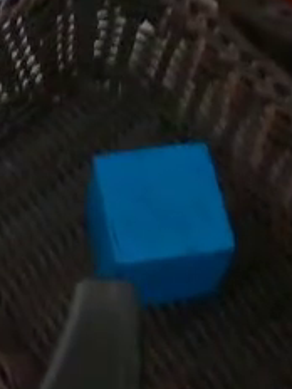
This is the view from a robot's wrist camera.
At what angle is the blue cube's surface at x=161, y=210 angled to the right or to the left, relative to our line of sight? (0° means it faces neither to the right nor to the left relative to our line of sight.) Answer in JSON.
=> {"direction": "right", "degrees": 7}
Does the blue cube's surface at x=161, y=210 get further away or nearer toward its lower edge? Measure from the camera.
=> Nearer
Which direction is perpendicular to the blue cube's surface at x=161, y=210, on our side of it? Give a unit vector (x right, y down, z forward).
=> (0.10, -0.45, -0.89)
